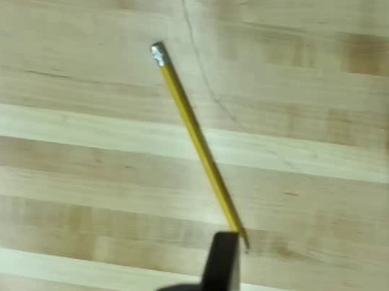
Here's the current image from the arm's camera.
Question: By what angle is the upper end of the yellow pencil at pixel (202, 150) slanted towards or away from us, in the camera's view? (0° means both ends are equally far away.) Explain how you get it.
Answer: Ends: upper (155, 43); lower (247, 250)
Axis, lower to upper (right, down, forward): (-0.39, -0.90, -0.20)
Result: 13° towards.

